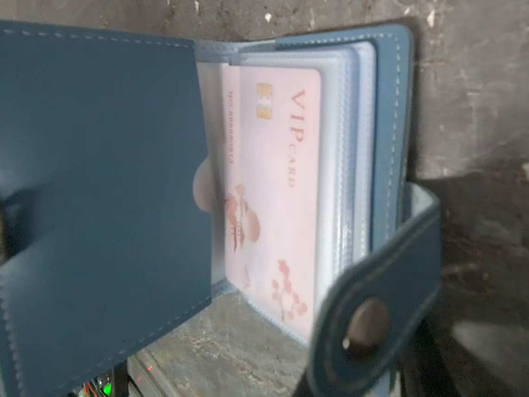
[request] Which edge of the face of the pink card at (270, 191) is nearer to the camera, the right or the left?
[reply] right
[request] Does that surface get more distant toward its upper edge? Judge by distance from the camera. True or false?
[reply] false
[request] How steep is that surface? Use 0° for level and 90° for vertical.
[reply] 1 deg
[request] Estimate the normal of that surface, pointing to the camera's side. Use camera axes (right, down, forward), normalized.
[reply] (-0.81, 0.21, -0.55)
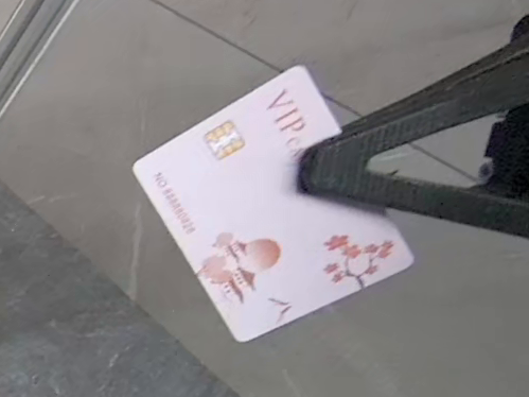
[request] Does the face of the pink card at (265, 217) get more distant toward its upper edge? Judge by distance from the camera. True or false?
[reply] false
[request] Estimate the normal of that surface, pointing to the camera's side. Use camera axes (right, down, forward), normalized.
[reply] (0.36, 0.21, -0.91)
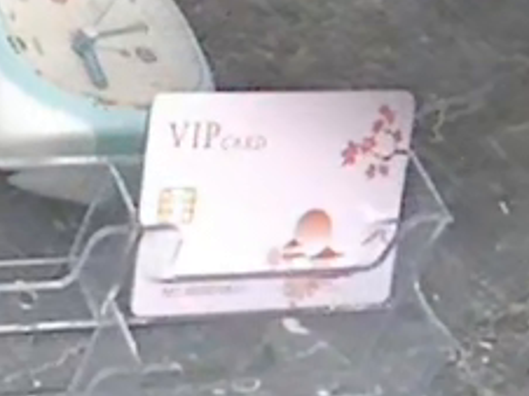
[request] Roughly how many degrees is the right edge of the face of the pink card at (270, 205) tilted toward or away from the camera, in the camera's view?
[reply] 42 deg away
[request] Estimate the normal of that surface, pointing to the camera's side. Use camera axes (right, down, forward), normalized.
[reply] (0.65, 0.19, -0.73)
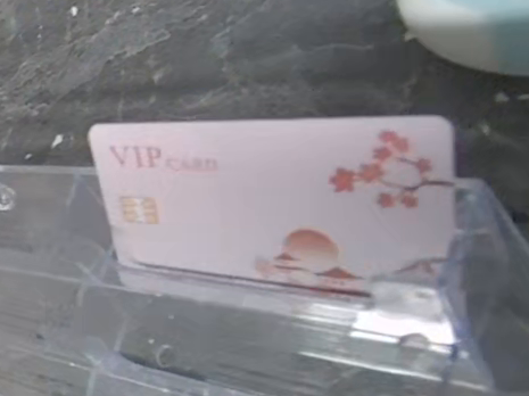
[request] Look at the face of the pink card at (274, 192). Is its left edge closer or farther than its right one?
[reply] farther
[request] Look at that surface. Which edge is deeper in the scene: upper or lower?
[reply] lower
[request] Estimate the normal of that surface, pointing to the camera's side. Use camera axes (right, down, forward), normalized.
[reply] (-0.44, 0.49, -0.75)
